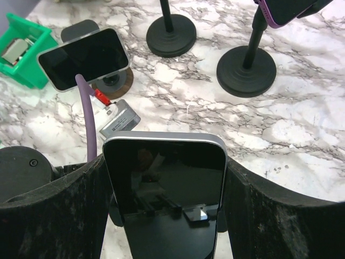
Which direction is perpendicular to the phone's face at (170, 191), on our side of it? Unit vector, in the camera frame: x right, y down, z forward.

x=-0.09, y=0.49, z=-0.87

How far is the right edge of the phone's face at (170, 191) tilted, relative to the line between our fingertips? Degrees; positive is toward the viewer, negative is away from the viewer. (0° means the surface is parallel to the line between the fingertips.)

5

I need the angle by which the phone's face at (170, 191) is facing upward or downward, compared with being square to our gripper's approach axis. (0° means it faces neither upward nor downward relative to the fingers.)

Upward by 20°

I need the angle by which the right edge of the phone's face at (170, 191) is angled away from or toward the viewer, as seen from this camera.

Toward the viewer by 8°

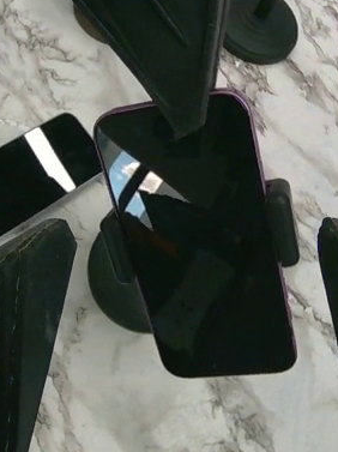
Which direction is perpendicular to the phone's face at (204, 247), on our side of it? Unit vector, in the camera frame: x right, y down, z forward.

x=-0.20, y=0.42, z=-0.89

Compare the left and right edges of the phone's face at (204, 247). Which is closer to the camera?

The right edge

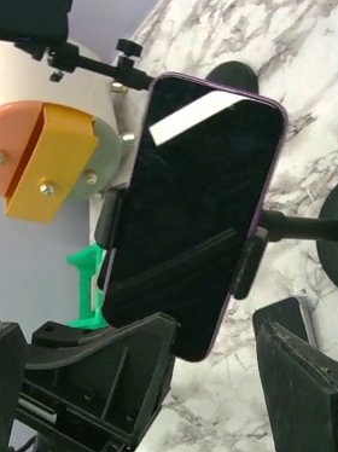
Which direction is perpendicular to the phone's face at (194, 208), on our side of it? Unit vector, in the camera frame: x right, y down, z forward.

x=-0.33, y=0.24, z=-0.91

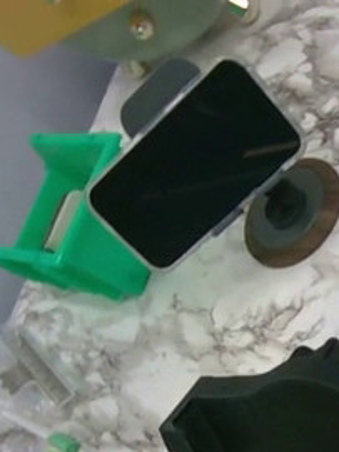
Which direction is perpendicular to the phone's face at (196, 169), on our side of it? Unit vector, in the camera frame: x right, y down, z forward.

x=-0.33, y=0.27, z=-0.90

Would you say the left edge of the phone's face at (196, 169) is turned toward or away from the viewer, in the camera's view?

Away from the viewer

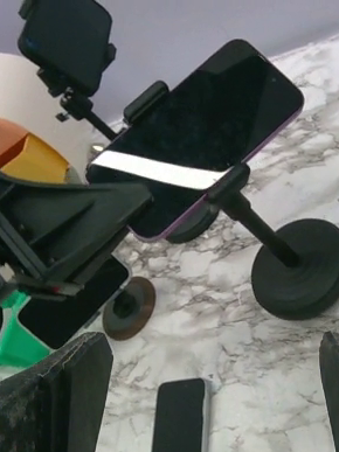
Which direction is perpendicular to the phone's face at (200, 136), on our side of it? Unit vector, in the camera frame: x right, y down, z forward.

x=-0.15, y=-0.24, z=-0.96

